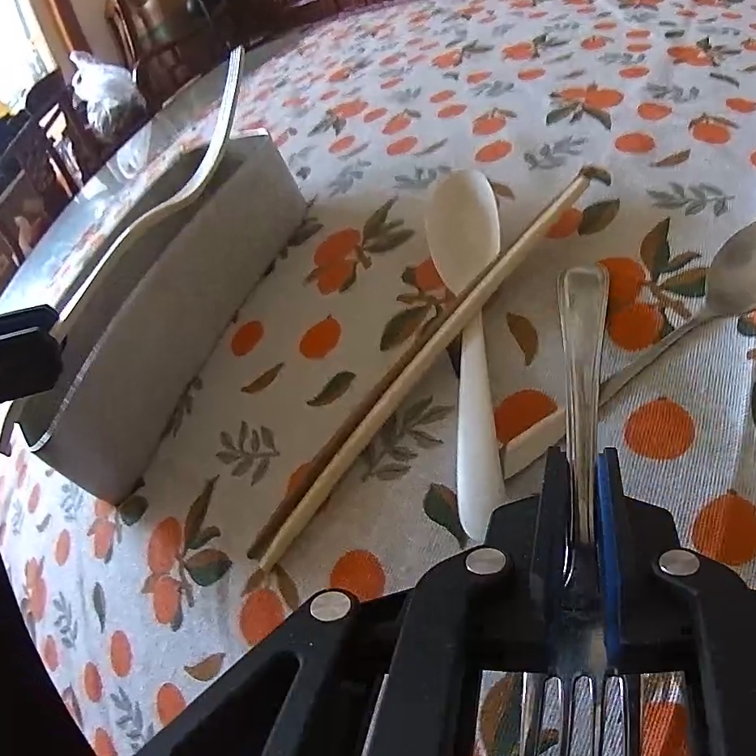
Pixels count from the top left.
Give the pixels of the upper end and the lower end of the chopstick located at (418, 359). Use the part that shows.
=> (600, 166) and (255, 563)
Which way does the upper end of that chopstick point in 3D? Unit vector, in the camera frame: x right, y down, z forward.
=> x=0.66, y=-0.75, z=0.04
